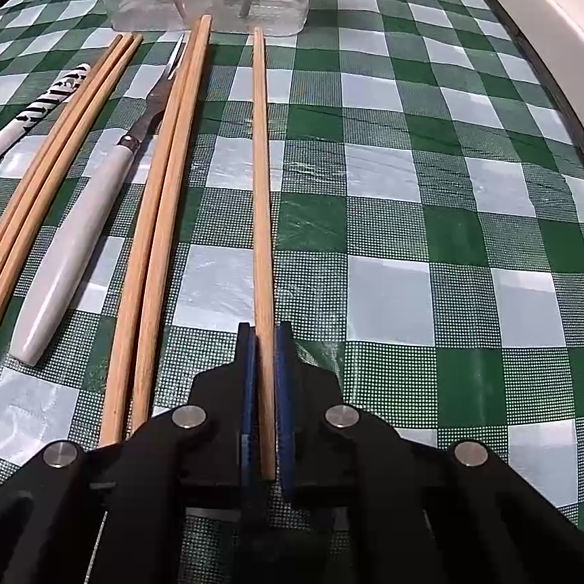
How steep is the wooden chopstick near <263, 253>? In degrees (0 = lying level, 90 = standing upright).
1°.
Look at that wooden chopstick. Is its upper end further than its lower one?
Yes.
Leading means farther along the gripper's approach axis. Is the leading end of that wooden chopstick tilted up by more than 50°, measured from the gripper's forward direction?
No.
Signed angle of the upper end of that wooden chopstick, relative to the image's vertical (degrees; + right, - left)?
-1
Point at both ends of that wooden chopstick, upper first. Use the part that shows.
<258, 27> and <267, 479>
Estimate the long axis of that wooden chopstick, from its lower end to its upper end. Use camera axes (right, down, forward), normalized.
[-0.05, -0.88, 0.47]
